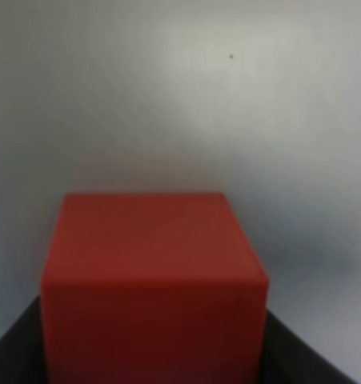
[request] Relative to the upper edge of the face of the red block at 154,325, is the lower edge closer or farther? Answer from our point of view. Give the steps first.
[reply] Normal (right, down, forward): [0.17, 0.34, -0.92]
Result: farther
